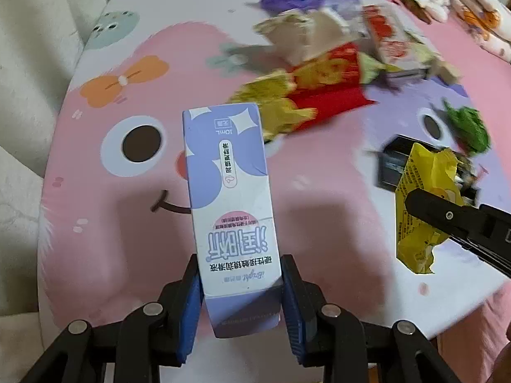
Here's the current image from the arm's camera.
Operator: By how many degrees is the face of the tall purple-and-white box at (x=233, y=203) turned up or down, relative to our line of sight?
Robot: Up by 6°.
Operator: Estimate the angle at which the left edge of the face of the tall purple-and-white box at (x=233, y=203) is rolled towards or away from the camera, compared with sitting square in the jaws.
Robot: Towards by 4°.
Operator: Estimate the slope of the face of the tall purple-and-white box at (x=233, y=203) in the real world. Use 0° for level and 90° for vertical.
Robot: 12°.
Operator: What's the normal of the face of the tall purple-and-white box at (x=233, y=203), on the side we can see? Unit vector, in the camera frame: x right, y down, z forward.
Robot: x=0.15, y=-0.15, z=-0.98
